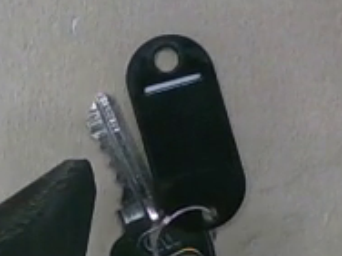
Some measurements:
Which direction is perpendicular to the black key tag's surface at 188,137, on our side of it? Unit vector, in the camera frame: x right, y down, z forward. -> (0.16, -0.04, -0.99)
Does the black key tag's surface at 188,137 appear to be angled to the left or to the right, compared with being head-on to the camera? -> right
